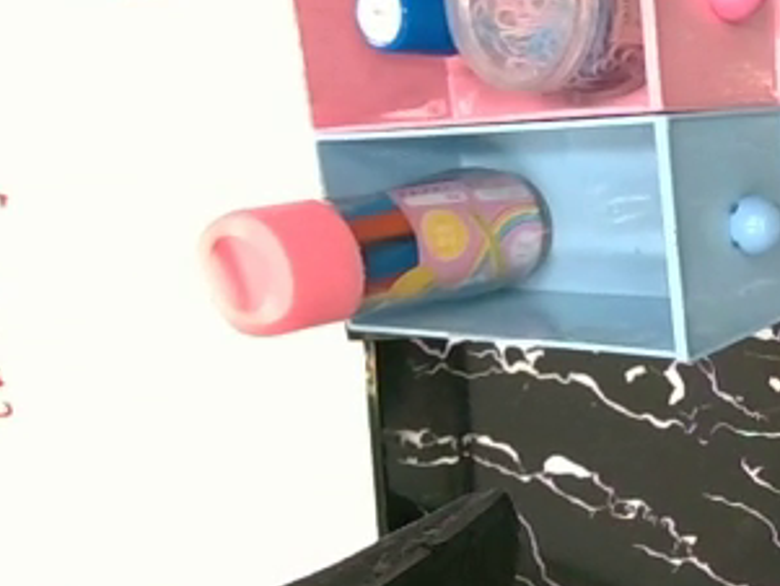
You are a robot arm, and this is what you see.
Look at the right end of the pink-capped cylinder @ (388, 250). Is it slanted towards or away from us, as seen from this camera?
away
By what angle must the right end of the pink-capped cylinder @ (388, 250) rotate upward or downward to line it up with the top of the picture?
turn it down by 10°
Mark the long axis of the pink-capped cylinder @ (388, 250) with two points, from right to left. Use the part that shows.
(550, 221) and (208, 281)
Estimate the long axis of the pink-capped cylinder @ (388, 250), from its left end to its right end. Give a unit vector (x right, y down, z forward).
(0.77, -0.19, 0.60)
